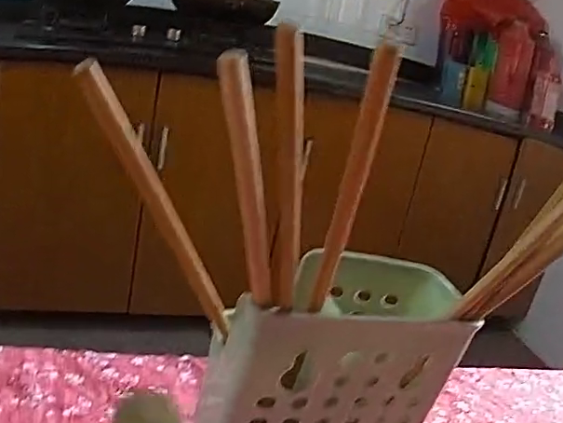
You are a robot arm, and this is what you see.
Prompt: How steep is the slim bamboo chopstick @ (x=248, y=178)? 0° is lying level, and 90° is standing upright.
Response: 59 degrees

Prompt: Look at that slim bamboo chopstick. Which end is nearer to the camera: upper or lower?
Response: upper

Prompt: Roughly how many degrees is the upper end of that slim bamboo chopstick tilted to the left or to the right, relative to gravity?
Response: left by 15 degrees

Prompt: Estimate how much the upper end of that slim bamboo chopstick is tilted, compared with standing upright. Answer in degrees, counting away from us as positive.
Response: -29

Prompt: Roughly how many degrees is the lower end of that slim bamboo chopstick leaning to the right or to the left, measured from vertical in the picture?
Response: right by 7 degrees

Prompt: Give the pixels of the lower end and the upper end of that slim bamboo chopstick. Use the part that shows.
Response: (x=262, y=307) and (x=230, y=50)

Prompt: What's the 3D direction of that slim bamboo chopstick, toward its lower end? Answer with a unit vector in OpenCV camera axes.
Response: [0.04, 0.69, 0.72]

